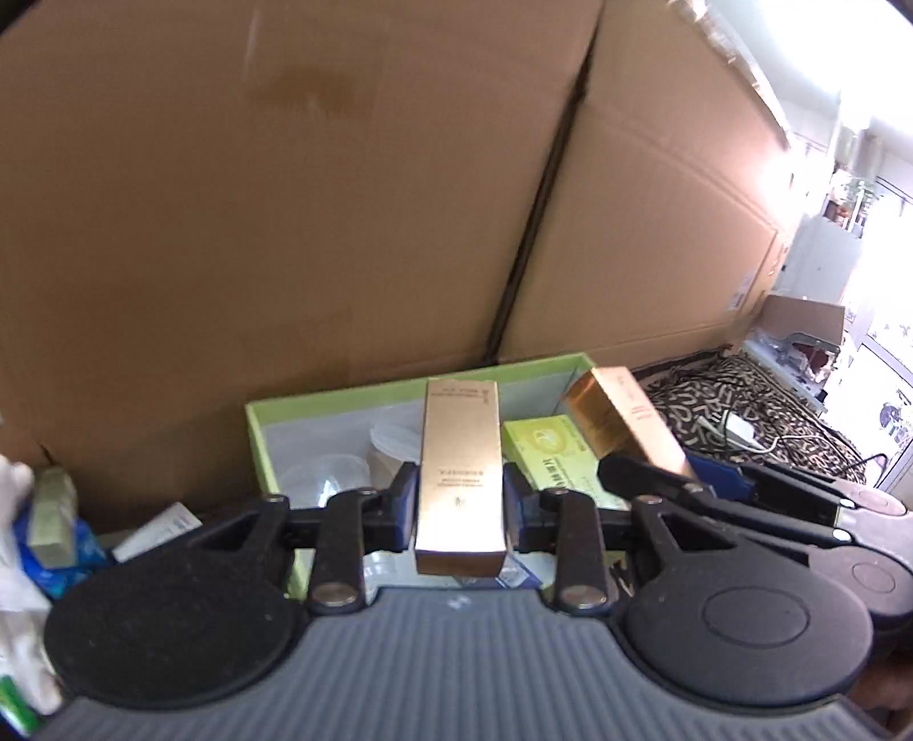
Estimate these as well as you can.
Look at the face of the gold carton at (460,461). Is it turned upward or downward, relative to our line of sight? upward
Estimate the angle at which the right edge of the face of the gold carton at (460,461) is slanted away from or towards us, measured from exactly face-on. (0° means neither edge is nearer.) 7 deg away from us
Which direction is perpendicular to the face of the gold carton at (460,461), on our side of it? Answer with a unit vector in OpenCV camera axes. (0.08, -0.79, -0.61)
